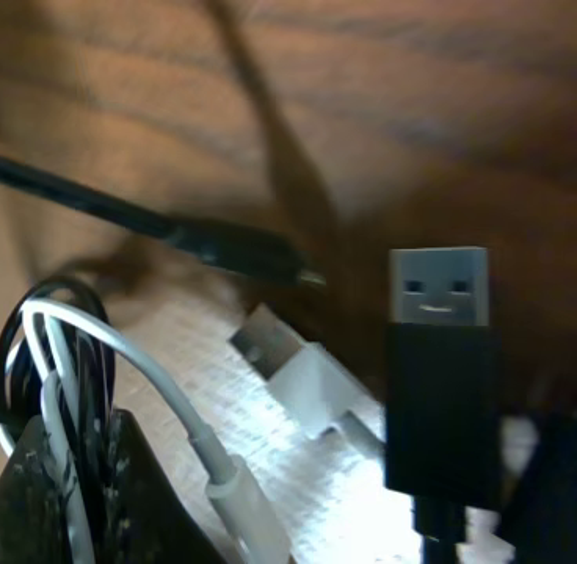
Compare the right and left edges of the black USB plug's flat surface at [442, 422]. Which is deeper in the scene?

left

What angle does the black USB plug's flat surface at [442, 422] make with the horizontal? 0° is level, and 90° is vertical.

11°

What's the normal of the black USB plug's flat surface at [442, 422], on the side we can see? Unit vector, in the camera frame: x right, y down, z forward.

[-0.41, 0.01, -0.91]

